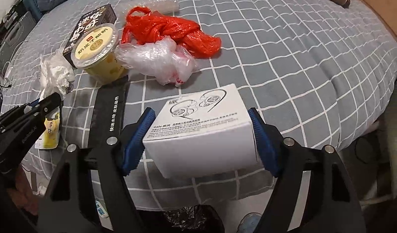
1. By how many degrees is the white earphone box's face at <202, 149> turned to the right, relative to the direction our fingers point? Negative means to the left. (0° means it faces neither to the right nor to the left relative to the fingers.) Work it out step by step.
Normal (right, down, forward): x=-0.03, y=0.36, z=-0.93
Fingers: x=0.02, y=-0.53, z=0.85
Result: -1
